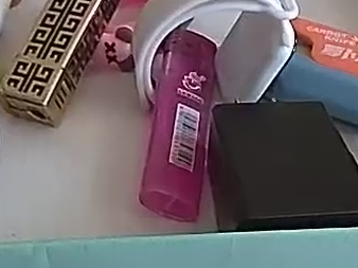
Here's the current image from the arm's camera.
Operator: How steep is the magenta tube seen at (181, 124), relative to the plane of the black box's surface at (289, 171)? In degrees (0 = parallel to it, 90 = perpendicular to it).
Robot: 10°.
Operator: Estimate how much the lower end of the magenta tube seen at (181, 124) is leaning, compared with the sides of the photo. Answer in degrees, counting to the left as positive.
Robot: 8
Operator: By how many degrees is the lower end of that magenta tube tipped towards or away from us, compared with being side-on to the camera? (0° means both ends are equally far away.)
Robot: Towards by 44°.
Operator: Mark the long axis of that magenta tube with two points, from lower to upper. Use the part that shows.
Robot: (168, 219) and (194, 30)
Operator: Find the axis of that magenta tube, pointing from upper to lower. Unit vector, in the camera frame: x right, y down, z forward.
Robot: [-0.10, 0.74, -0.67]
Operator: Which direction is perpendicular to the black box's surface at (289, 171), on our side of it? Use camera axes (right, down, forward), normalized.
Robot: [0.06, -0.78, -0.62]
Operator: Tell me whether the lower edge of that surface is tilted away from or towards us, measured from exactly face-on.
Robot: Towards.
